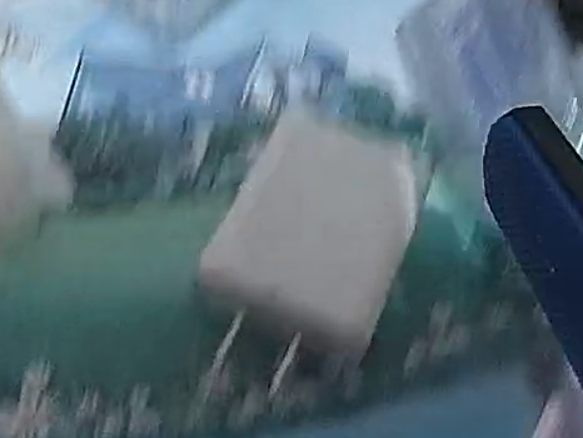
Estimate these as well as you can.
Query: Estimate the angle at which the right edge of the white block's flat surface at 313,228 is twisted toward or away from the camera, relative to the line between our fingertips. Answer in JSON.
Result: {"direction": "none", "degrees": 0}
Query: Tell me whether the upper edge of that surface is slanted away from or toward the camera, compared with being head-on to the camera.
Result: Away
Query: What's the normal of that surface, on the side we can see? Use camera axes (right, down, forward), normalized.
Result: (0.12, -0.37, -0.92)
